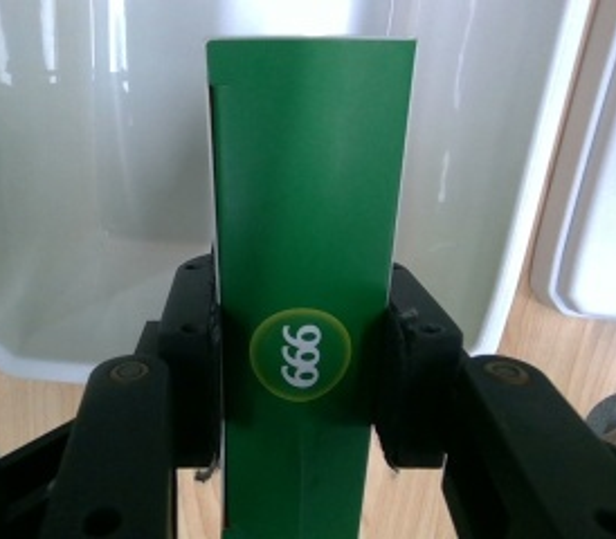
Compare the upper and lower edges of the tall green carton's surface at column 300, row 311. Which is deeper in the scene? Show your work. Normal (right, down, forward): [0.13, 0.29, -0.95]
Result: lower
